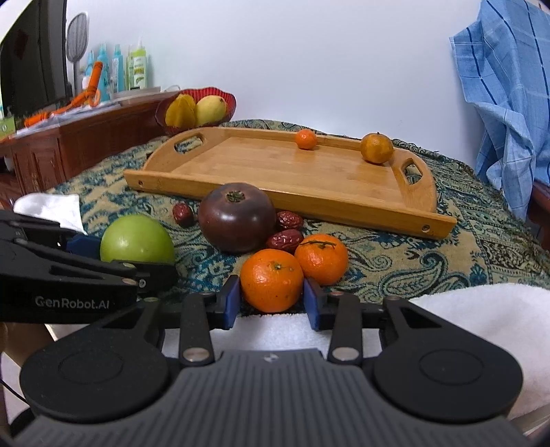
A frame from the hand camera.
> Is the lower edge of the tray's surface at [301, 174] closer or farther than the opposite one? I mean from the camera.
closer
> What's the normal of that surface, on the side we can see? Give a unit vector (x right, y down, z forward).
(0.03, -0.85, -0.53)
